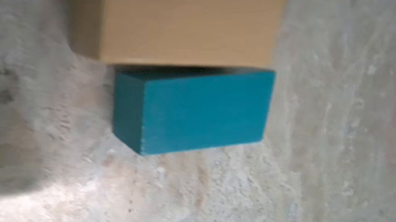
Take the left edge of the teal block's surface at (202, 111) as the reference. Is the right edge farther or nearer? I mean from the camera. farther
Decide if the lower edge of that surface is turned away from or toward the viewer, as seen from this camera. away from the viewer
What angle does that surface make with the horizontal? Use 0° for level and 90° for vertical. 2°
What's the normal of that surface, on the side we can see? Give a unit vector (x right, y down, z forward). x=0.58, y=0.23, z=-0.78
